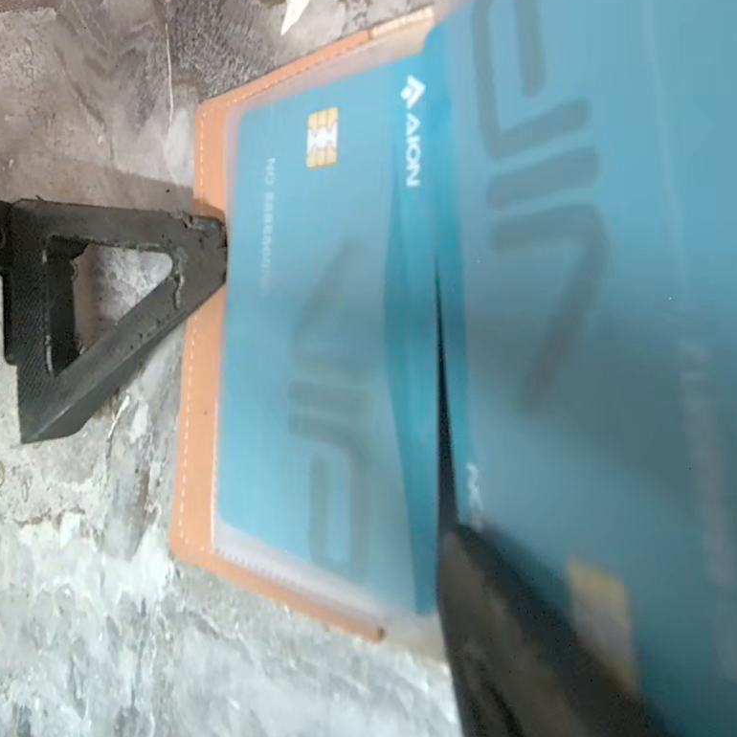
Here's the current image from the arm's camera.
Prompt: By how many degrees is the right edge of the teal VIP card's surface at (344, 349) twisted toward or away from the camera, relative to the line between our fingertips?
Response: 53° toward.

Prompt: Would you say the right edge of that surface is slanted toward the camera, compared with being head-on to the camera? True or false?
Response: True.

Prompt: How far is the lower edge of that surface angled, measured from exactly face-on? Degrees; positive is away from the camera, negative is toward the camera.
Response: 2

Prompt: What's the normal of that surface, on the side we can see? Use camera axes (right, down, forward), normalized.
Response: (-0.64, 0.04, -0.77)

